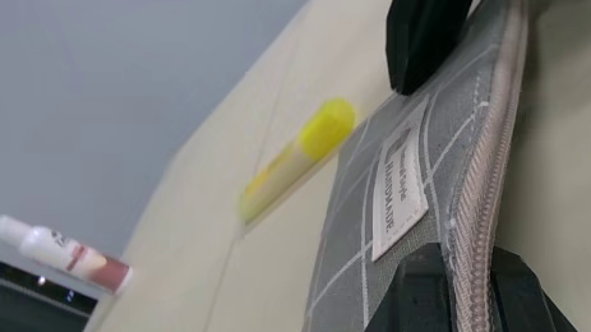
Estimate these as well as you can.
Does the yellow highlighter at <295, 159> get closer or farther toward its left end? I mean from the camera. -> farther
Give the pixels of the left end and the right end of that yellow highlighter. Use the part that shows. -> <236, 214> and <353, 106>
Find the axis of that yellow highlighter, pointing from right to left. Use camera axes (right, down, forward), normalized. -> [-0.58, 0.54, 0.60]
